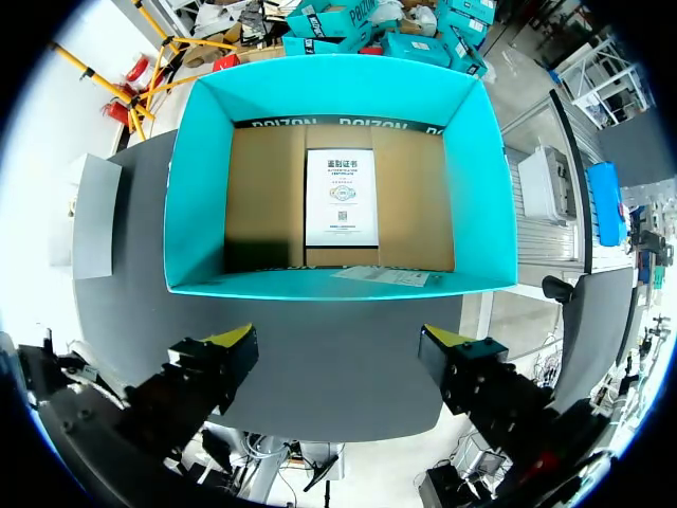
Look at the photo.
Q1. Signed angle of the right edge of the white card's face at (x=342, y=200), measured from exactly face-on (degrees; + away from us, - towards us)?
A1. 1

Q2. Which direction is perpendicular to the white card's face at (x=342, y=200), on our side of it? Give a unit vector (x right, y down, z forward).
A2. x=0.00, y=0.02, z=-1.00

